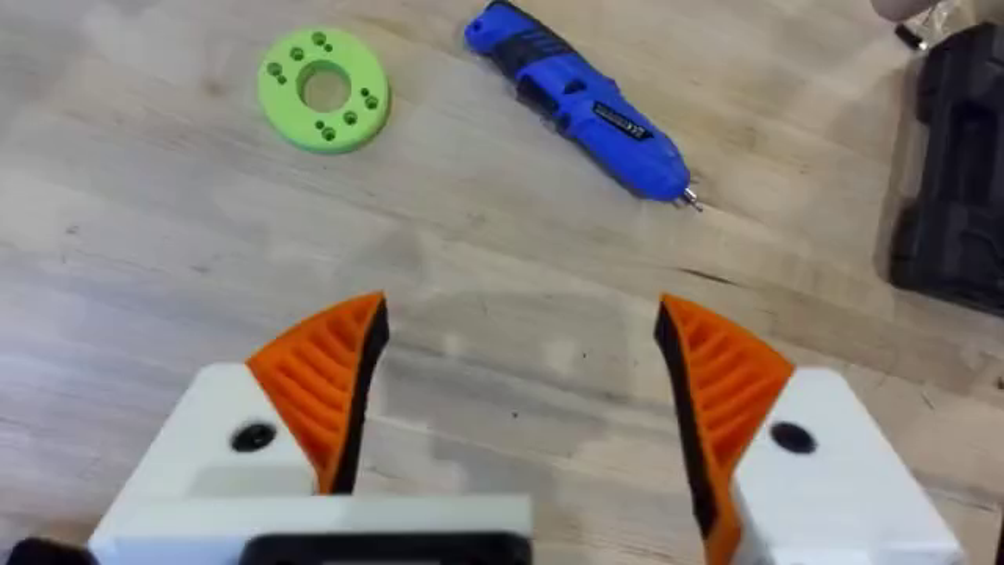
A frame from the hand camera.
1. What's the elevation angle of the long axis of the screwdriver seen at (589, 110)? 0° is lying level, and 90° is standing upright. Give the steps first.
Ends: left (480, 7); right (693, 209)
Axis, right to left (right, down, forward): [-0.74, -0.66, -0.11]
Up: [0.18, -0.04, -0.98]
Result: 1°
